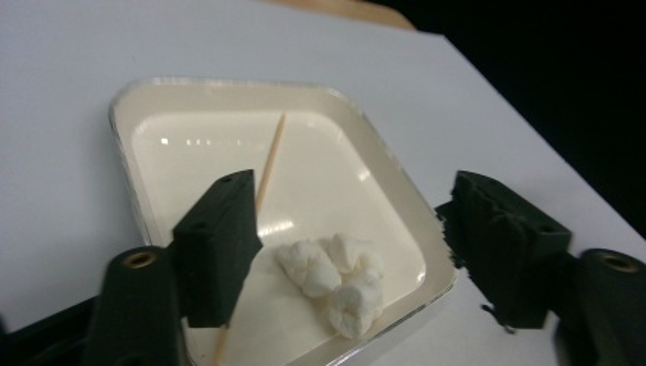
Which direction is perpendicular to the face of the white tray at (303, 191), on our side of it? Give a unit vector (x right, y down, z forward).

[0.43, -0.58, -0.69]

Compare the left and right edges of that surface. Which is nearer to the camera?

left

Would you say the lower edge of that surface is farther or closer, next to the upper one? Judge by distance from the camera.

closer

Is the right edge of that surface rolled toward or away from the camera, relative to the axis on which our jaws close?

away

